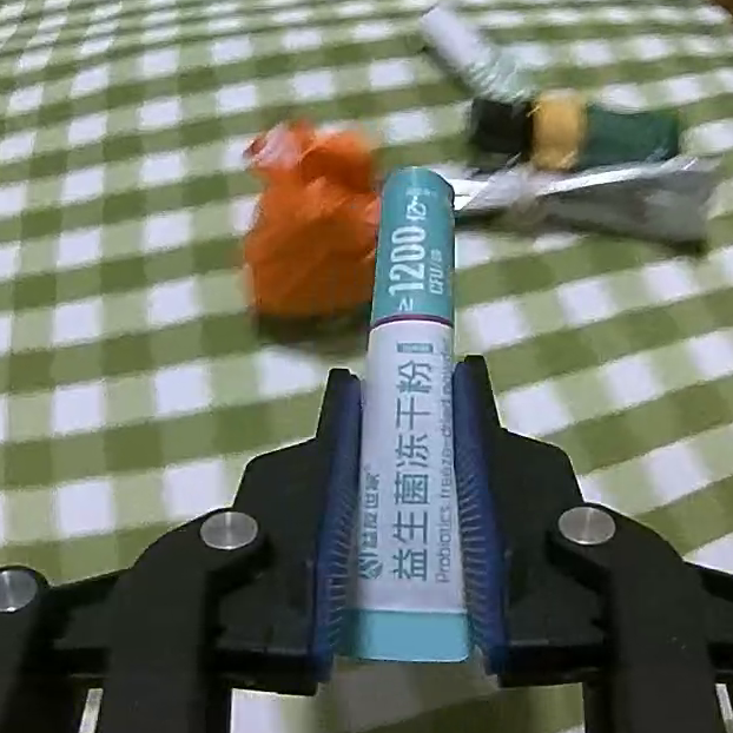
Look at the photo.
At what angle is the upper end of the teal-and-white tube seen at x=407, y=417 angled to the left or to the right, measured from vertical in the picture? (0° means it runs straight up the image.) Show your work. Ends: upper x=410, y=167; lower x=404, y=663
Result: 1 degree right
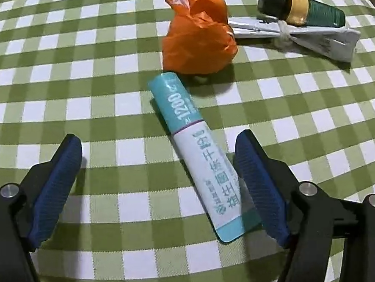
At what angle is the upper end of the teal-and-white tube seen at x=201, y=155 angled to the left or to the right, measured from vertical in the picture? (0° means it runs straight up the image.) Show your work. Ends: upper x=160, y=74; lower x=241, y=235
Result: 27 degrees left
